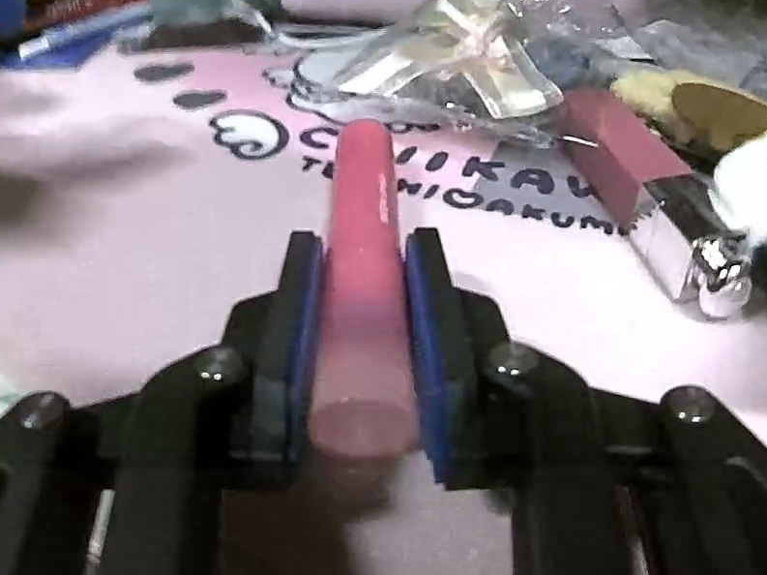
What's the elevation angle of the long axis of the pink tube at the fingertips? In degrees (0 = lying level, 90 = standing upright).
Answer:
0 degrees.
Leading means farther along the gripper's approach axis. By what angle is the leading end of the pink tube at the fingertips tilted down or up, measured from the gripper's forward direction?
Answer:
9 degrees up.
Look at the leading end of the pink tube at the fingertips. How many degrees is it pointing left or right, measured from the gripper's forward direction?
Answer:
0 degrees.
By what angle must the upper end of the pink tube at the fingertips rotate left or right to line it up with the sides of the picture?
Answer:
0 degrees.
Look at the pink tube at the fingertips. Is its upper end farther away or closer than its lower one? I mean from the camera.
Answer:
Farther away.
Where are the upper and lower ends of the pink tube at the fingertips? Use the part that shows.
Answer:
(365, 120) and (363, 460)
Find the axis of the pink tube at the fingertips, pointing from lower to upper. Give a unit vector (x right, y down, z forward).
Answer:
(-0.02, -0.67, 0.74)
